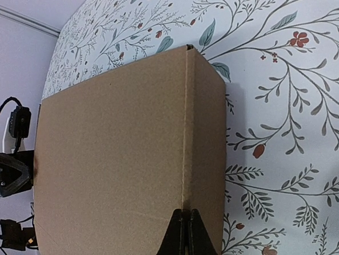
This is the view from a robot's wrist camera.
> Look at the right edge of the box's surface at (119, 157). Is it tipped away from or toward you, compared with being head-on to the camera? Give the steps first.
Normal (right, down, forward): x=-0.57, y=-0.15, z=-0.81
Result: toward
